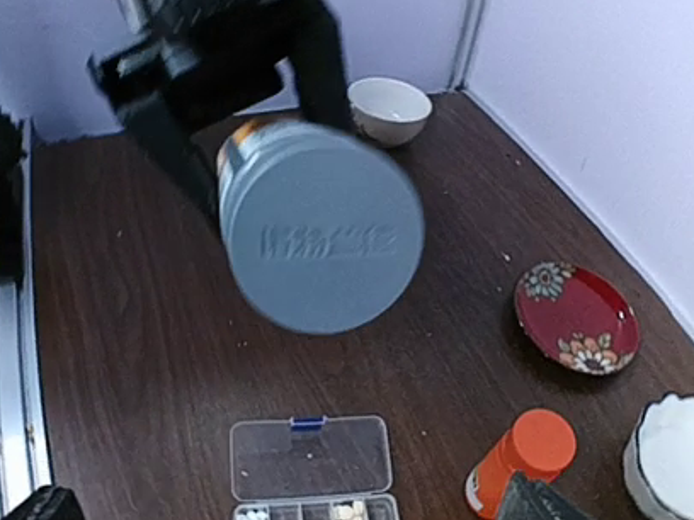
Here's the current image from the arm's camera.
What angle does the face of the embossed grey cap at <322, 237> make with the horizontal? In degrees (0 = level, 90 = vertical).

66 deg

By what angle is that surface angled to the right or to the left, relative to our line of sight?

to the right by 14 deg

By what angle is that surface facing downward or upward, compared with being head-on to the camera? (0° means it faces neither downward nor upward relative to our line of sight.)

downward by 21 deg

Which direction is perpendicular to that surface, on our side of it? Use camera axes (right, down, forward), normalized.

(0.26, 0.38, -0.89)

